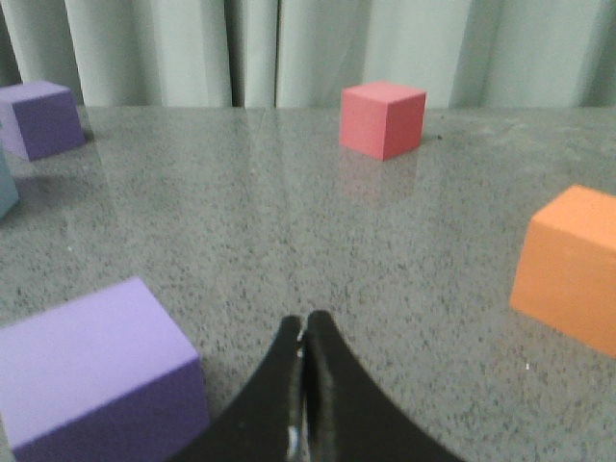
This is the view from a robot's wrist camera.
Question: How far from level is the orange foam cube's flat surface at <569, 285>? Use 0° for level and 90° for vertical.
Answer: 88°

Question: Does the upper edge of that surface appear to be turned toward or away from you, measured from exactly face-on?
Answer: toward

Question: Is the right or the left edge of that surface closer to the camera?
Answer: right

